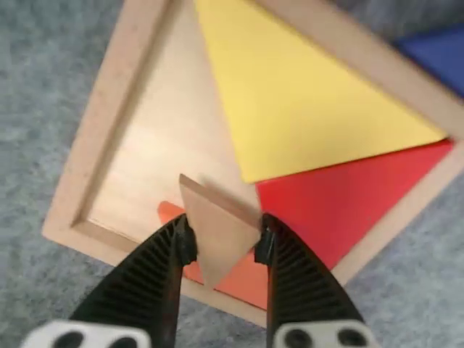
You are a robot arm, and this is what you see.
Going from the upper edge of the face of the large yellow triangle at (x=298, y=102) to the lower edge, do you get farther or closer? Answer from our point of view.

Farther.

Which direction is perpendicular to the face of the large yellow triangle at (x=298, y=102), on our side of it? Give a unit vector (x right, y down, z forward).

x=0.02, y=0.48, z=-0.88

